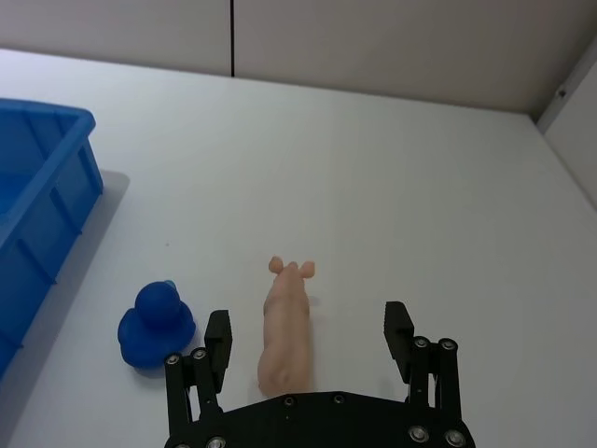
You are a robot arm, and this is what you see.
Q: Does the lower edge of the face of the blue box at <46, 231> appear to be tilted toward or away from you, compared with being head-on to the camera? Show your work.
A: Normal (right, down, forward): [0.98, 0.14, 0.15]
Result: Away from me.
